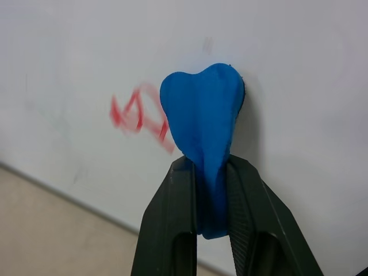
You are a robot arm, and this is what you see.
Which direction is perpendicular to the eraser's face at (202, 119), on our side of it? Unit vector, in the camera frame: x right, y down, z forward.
[-0.34, -0.12, -0.93]

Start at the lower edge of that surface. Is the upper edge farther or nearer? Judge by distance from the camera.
farther

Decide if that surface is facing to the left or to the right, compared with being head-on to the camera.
to the left

